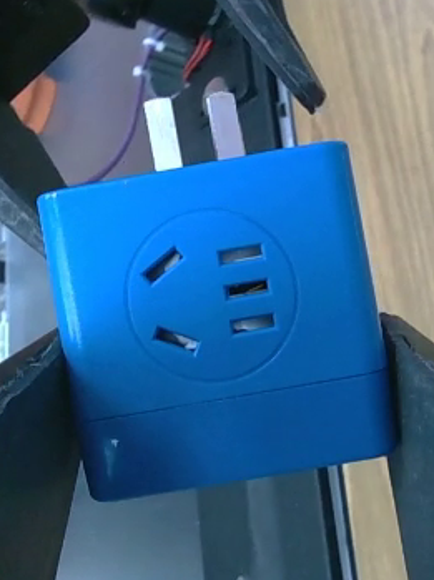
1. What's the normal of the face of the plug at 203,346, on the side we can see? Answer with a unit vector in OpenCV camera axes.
(-0.07, 0.06, -1.00)
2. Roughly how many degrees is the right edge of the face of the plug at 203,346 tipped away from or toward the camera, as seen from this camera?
Toward the camera by 5 degrees.
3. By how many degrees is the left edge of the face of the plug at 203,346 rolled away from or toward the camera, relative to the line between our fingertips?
0 degrees.
